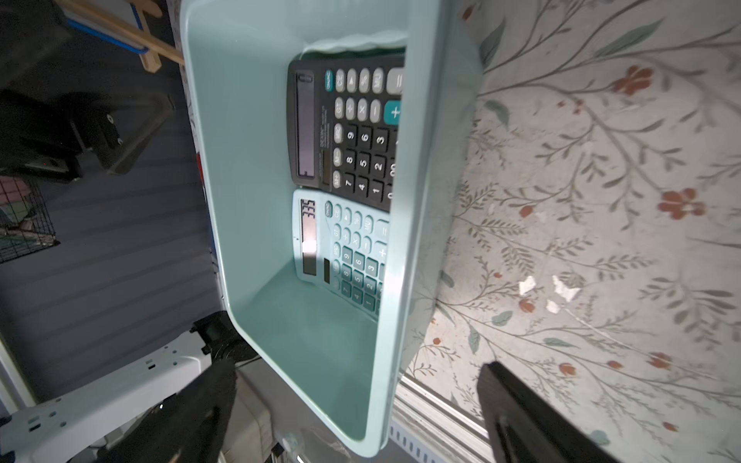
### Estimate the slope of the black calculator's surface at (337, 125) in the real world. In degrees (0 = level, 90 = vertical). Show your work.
Normal (right, down, forward): (-0.56, 0.31, -0.77)
Up: (-0.58, 0.28, -0.76)
Result: 2°

